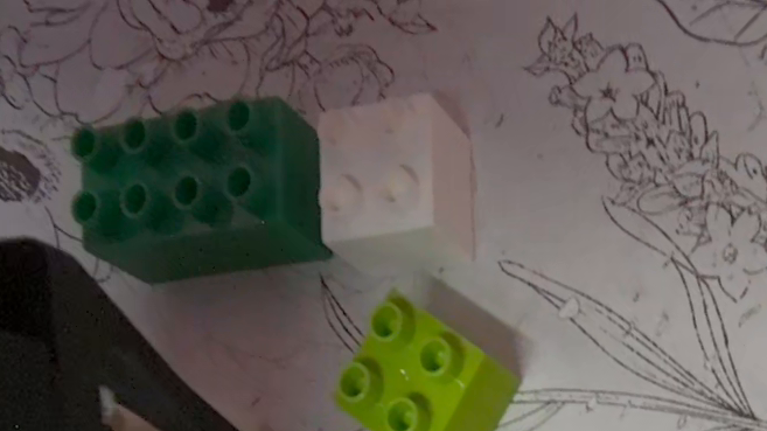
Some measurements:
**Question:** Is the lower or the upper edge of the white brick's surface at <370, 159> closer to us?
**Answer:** lower

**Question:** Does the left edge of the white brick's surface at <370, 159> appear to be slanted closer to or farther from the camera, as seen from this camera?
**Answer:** farther

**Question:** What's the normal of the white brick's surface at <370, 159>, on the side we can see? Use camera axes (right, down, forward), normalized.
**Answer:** x=-0.56, y=-0.41, z=-0.72

